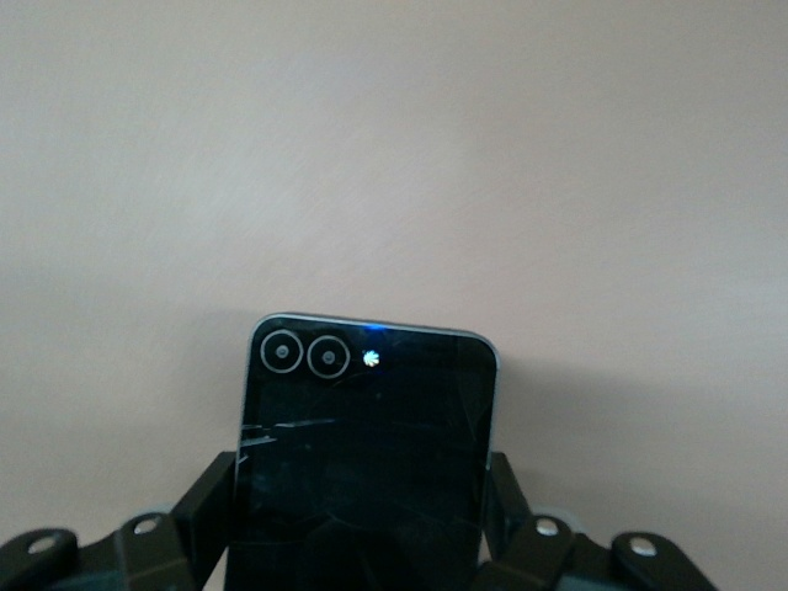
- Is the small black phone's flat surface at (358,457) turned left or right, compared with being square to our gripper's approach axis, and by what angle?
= 2 degrees right.
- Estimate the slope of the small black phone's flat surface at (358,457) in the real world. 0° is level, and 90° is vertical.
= 2 degrees.
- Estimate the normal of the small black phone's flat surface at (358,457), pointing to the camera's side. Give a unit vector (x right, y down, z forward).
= x=0.03, y=-0.04, z=-1.00
